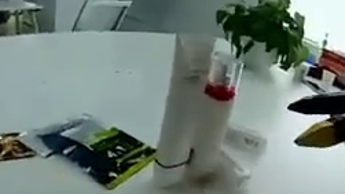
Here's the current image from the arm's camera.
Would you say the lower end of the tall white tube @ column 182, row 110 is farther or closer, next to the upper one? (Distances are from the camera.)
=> farther
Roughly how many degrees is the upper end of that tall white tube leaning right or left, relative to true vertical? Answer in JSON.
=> {"direction": "left", "degrees": 1}
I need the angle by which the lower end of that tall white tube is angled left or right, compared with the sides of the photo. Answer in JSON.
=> {"direction": "left", "degrees": 12}
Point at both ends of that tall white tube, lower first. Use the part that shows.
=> column 164, row 186 and column 197, row 34
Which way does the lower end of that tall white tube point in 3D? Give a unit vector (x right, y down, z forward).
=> (-0.19, 0.93, 0.33)
